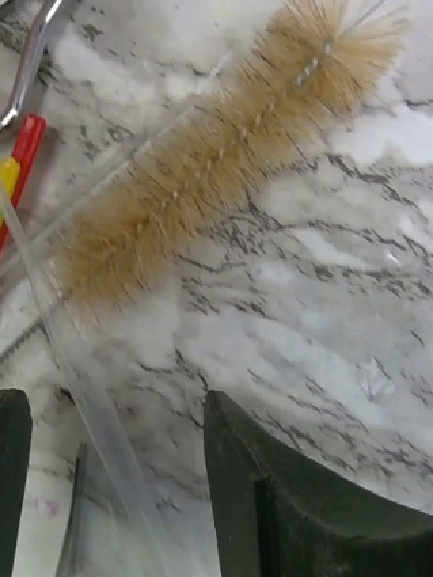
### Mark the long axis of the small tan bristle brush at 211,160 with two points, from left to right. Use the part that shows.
61,293 and 390,1

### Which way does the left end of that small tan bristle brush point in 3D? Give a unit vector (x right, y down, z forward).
x=-0.77, y=0.64, z=0.06

